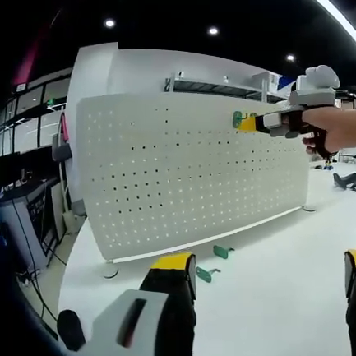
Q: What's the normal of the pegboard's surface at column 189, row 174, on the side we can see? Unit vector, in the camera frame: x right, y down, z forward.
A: (0.21, 0.20, -0.96)
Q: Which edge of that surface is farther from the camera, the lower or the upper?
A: The lower edge
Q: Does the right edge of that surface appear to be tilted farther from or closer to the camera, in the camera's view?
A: Farther from the camera
